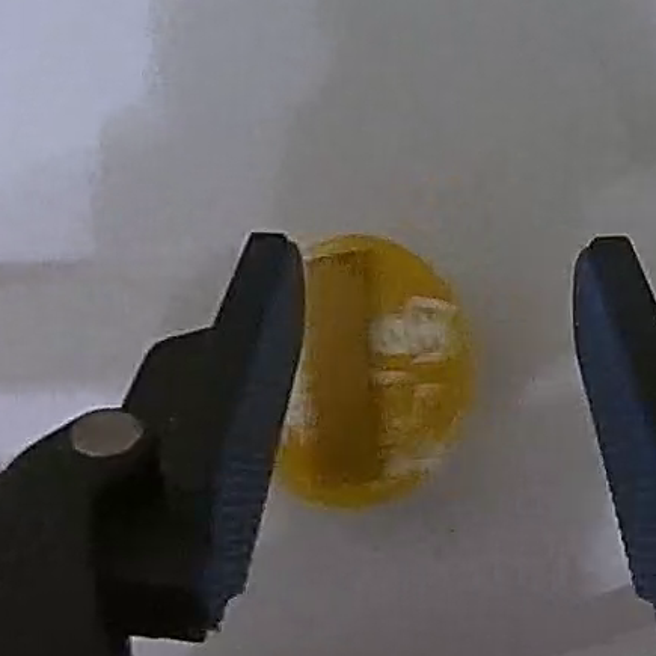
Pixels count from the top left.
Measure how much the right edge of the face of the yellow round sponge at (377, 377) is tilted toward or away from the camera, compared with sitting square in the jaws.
away by 1°
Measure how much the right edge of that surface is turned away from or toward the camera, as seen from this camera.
toward by 2°
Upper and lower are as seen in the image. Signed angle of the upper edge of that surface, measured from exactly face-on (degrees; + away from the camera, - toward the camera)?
5
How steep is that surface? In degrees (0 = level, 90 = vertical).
1°
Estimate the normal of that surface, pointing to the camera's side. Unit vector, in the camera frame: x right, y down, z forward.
(-0.09, -0.15, -0.99)
